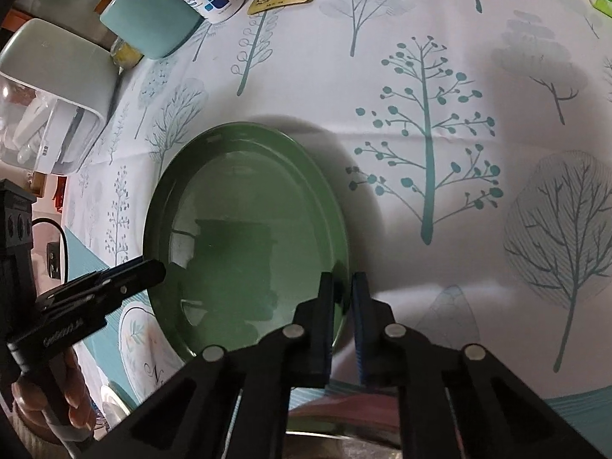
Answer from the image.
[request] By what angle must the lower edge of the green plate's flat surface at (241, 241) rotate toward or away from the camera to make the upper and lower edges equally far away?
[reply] 0°
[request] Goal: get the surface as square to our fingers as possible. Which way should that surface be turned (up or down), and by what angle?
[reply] Turn it down by 21°
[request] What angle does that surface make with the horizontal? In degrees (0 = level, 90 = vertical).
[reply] 1°
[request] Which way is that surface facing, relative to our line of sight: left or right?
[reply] Left
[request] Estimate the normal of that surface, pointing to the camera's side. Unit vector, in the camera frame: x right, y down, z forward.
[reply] [-0.43, -0.03, -0.90]
